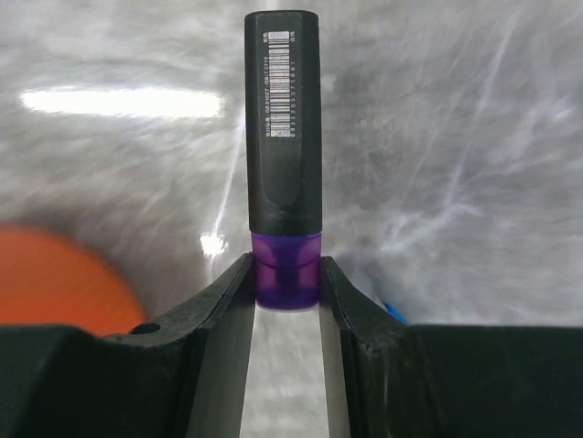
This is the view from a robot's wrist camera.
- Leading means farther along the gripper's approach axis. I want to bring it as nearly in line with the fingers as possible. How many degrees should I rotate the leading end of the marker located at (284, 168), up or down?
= turn it 52° down
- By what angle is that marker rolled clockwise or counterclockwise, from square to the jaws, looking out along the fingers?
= 0°
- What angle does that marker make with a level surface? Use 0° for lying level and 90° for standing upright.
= 7°
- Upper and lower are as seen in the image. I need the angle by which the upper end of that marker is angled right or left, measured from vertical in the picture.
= 1° left
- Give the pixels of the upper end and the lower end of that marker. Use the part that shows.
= (282, 11) and (287, 310)
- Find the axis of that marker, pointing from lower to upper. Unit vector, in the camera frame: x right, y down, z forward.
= [-0.01, -0.98, -0.21]
